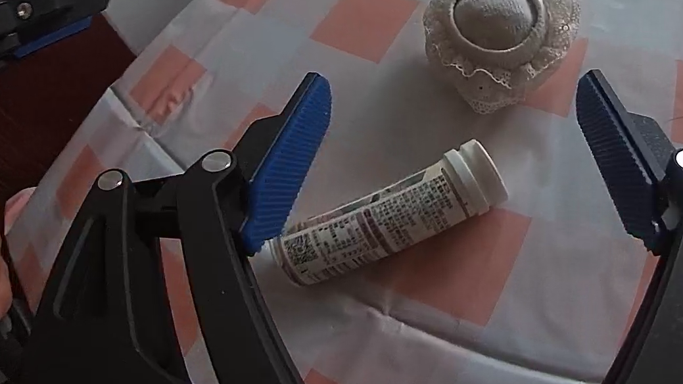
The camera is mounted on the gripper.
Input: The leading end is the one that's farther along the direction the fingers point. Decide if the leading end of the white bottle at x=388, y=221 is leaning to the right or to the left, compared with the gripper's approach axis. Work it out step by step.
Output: Ends: right x=496, y=168; left x=276, y=262
Axis, left to right (right, down, forward): [0.89, -0.41, -0.23]
Fingers: [0.23, -0.71, 0.67]
Result: right
